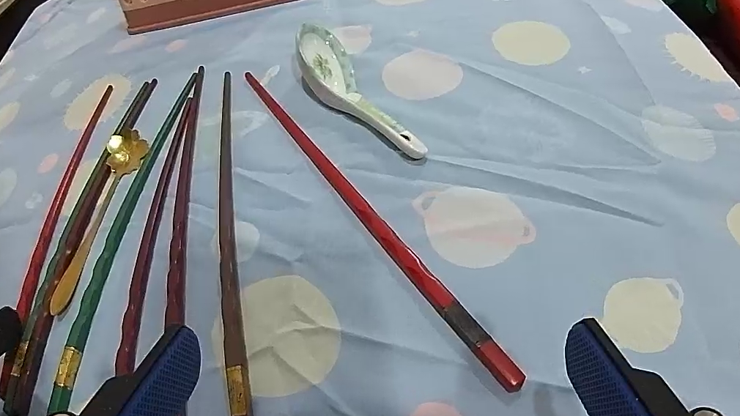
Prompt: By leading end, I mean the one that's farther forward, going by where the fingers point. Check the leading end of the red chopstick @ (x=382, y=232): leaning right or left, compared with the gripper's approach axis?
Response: left

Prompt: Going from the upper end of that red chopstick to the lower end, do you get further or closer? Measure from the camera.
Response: closer

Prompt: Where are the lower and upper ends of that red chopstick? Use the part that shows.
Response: (x=520, y=389) and (x=245, y=73)

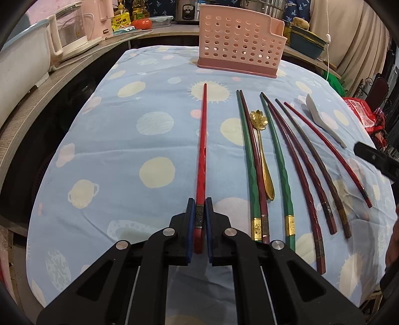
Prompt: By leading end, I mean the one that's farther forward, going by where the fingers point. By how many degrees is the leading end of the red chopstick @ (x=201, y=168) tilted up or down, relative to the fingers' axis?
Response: 40° up

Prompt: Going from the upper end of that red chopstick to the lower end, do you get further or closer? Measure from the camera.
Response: closer

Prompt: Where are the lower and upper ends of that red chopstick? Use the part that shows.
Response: (x=197, y=253) and (x=205, y=83)

